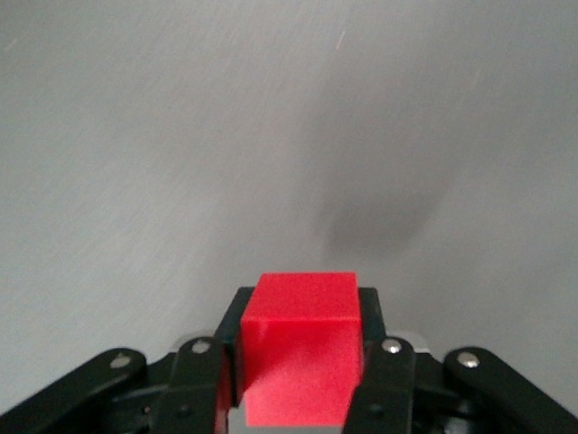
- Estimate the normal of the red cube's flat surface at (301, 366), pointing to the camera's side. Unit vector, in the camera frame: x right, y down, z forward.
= [-0.13, 0.24, -0.96]
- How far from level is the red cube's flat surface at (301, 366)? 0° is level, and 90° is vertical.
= 5 degrees
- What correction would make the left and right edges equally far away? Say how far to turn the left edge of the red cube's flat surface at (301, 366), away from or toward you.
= turn it toward me by 6 degrees
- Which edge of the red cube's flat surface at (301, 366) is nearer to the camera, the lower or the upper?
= upper
